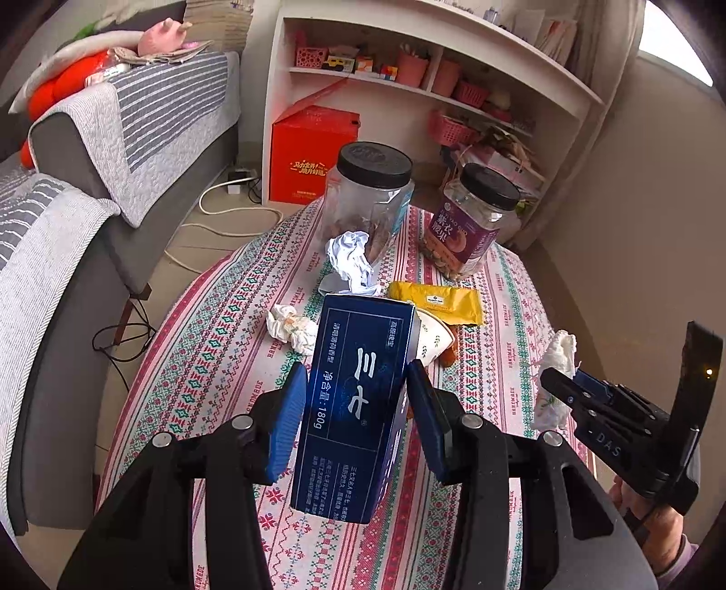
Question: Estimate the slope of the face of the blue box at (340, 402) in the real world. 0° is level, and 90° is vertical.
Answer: 31°

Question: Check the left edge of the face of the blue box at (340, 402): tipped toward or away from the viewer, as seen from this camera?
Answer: away from the viewer

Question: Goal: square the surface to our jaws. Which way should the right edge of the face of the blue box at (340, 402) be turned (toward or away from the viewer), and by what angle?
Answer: turn it 9° away from the viewer

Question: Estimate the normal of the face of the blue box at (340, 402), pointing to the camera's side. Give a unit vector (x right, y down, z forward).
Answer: (-0.12, -0.25, -0.96)

